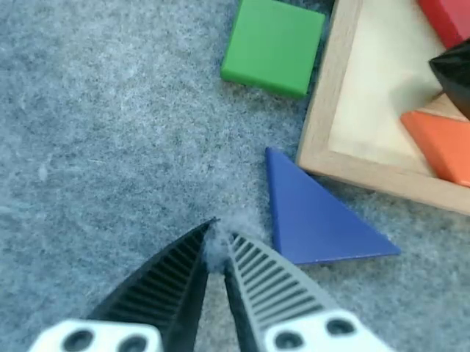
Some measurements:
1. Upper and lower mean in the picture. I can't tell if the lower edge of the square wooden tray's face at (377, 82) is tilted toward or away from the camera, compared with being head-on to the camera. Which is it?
Toward
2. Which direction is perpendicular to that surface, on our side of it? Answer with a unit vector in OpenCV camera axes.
(0.01, -0.09, -1.00)
